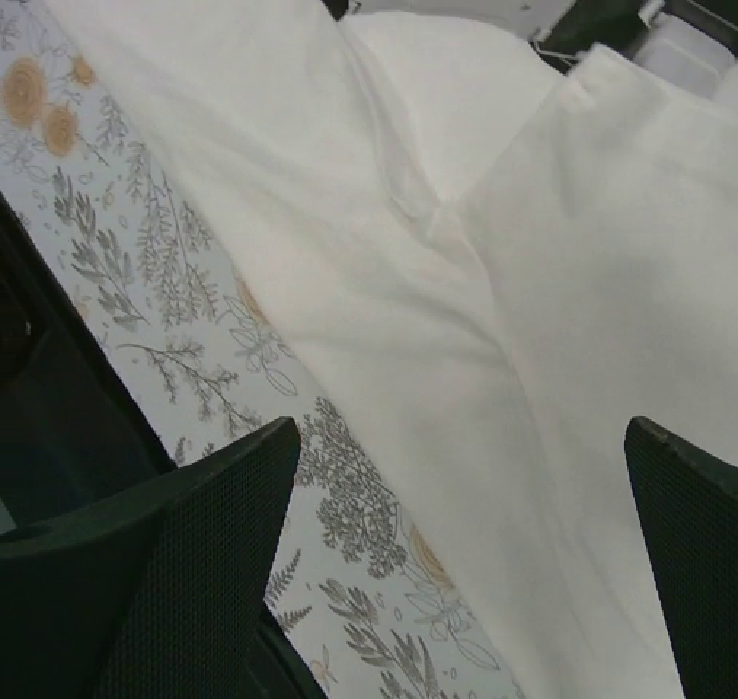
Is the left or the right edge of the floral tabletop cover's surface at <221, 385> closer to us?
the right edge
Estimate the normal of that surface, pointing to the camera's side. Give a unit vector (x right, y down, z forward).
x=-0.52, y=0.05, z=-0.85
